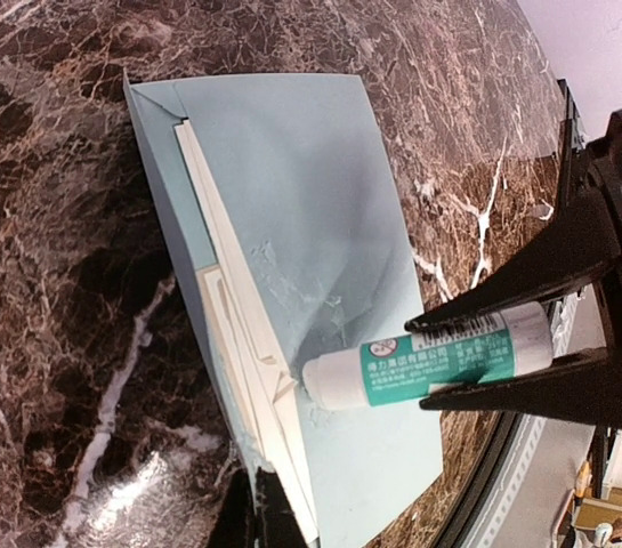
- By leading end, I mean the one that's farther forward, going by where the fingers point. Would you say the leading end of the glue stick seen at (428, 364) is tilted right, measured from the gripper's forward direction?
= no
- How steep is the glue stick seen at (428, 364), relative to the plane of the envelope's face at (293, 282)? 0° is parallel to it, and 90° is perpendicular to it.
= 54 degrees
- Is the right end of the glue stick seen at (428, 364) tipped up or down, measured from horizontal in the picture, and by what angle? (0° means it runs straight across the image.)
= 13 degrees up
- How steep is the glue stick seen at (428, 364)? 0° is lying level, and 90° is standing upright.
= 54 degrees
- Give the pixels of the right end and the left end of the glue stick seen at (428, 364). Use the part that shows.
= (550, 332) and (304, 389)
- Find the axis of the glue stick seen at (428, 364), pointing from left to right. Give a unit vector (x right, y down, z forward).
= x=0.92, y=-0.26, z=-0.28
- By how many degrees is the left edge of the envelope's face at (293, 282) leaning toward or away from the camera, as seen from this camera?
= 37 degrees toward the camera
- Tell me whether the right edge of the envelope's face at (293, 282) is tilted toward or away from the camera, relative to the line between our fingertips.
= away from the camera
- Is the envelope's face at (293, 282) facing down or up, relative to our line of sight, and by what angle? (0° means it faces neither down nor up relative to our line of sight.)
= 1 degree up
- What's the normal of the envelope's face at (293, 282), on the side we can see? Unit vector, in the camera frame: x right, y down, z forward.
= x=0.63, y=-0.03, z=-0.77
